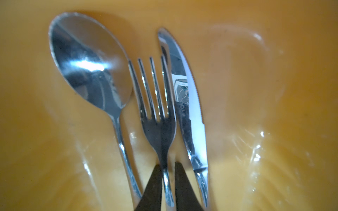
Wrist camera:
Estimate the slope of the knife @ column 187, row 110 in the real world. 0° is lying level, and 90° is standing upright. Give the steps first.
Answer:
Ends: upper column 168, row 25; lower column 209, row 207
Axis, lower to upper (right, down, forward): [-0.27, -0.88, -0.38]
Up: [0.01, 0.38, -0.92]
Result: 1 degree
